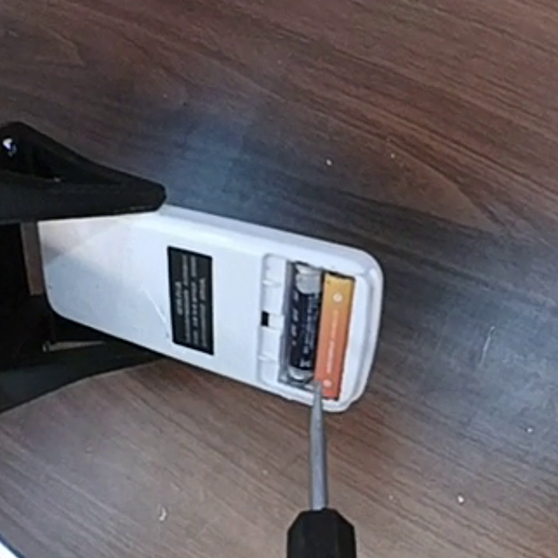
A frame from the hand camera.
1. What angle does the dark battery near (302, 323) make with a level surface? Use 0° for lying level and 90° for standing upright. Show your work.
Ends: lower (298, 383); upper (307, 263)
Axis, upper to lower (right, down, forward): (-0.04, 0.88, 0.47)
Up: (-0.26, -0.22, -0.94)
Result: 39°
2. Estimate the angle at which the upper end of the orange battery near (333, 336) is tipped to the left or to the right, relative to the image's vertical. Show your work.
Ends: upper (339, 274); lower (326, 398)
Result: 6° right
